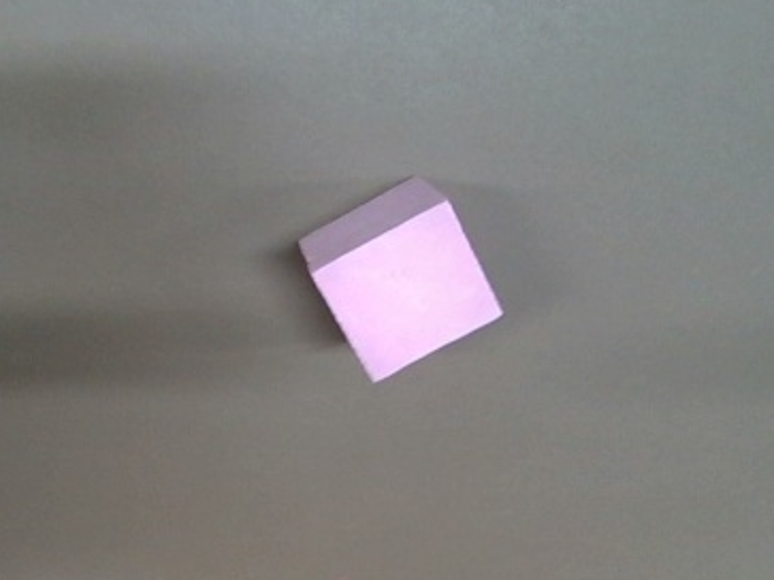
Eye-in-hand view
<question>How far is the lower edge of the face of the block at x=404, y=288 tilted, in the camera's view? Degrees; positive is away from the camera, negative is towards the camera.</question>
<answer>17</answer>
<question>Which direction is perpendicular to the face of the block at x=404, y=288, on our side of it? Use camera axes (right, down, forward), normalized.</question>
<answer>(0.16, 0.29, -0.94)</answer>
